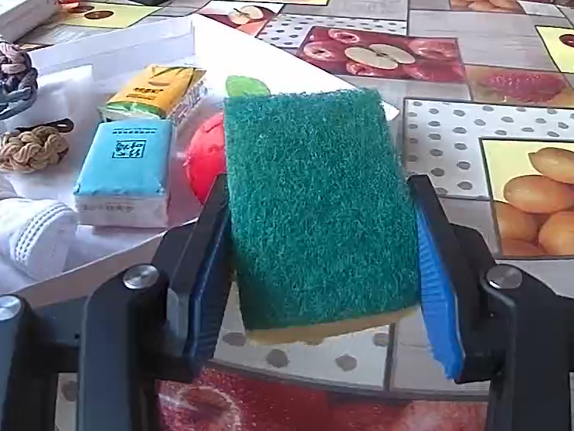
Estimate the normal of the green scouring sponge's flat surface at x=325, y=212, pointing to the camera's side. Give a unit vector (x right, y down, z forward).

(0.00, -0.34, -0.94)

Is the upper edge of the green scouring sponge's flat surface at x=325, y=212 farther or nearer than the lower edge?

Farther.

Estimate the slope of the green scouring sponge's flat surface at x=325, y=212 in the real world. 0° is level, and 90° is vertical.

29 degrees.

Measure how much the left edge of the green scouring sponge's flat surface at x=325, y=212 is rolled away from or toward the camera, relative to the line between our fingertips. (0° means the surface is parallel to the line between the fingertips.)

Toward by 4 degrees.

